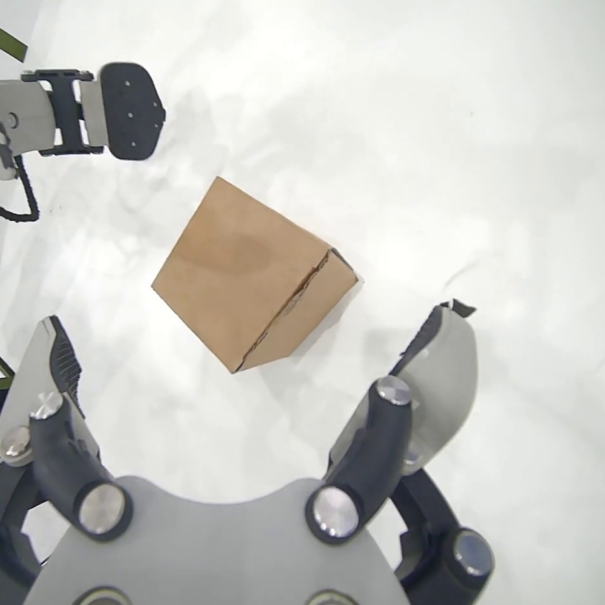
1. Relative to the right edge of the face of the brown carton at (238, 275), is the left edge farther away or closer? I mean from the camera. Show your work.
Normal (right, down, forward): x=-0.30, y=-0.03, z=-0.95
Result: Farther away.
